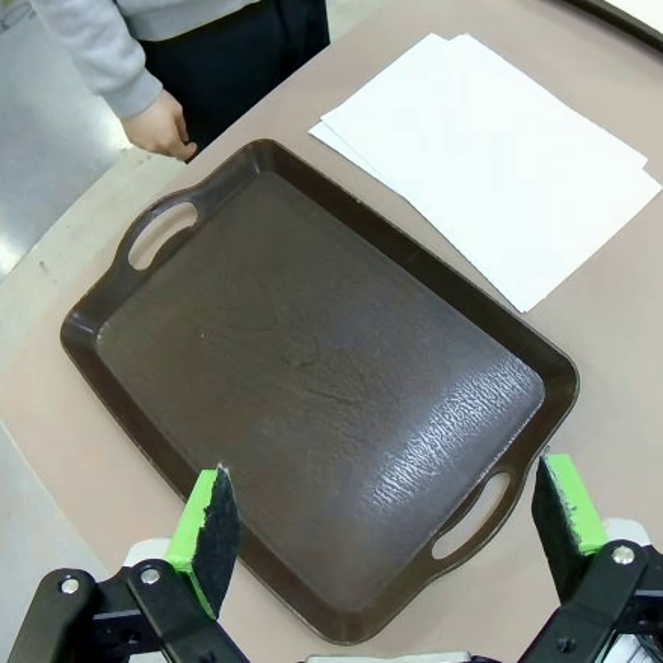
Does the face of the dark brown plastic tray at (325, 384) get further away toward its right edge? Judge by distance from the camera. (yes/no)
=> no
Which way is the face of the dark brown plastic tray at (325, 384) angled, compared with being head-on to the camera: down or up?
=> up
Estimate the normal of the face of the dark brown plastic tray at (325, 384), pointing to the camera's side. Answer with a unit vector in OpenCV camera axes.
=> (-0.14, -0.32, -0.94)
